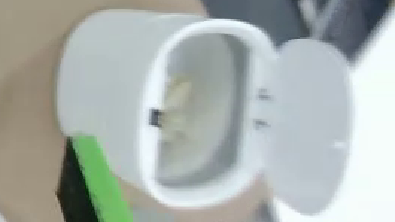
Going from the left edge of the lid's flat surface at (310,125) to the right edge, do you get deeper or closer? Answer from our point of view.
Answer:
closer
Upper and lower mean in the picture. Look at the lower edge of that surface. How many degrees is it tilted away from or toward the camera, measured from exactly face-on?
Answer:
toward by 1 degree
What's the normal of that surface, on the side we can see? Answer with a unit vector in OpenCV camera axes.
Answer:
(-0.92, -0.03, -0.39)
